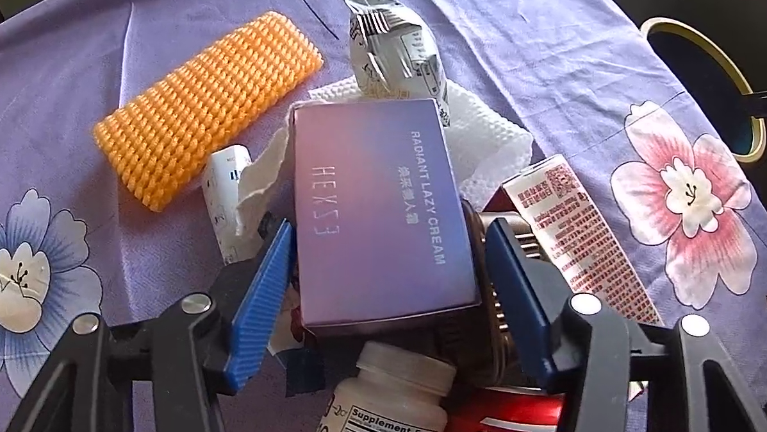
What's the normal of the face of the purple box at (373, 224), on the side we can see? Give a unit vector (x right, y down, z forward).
(0.05, -0.33, -0.94)
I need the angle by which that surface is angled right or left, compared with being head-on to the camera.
2 degrees right
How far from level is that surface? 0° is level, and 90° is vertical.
2 degrees
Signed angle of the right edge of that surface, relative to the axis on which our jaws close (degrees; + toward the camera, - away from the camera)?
-3
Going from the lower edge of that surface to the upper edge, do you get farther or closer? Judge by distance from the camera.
farther
